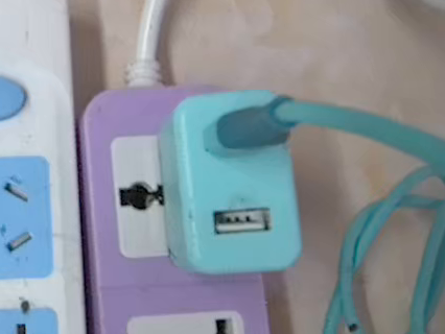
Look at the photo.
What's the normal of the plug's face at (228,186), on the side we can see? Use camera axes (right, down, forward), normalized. (0.22, -0.11, -0.97)
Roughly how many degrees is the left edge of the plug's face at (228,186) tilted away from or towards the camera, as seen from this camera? 13 degrees towards
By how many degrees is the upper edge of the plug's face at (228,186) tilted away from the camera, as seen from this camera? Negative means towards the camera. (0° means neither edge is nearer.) 5
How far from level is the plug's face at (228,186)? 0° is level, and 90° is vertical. 8 degrees
